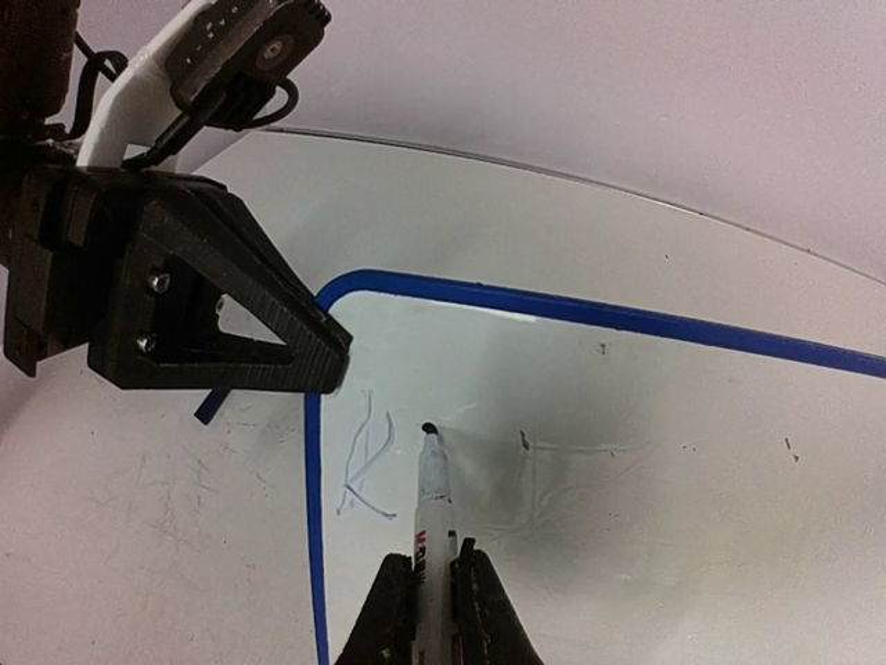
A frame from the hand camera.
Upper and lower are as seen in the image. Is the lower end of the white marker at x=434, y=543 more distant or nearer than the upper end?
nearer
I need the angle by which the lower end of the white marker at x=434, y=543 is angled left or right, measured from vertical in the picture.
0 degrees
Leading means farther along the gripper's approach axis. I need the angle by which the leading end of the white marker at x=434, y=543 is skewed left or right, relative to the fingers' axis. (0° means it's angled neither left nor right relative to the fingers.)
0 degrees
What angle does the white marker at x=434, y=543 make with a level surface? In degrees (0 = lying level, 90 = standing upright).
29 degrees
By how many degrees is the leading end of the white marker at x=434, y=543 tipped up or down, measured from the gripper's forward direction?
8 degrees down
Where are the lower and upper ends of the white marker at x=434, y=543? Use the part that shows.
x=434, y=664 and x=433, y=423
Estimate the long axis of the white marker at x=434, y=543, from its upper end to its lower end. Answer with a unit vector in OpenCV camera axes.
[0.02, 0.32, -0.95]
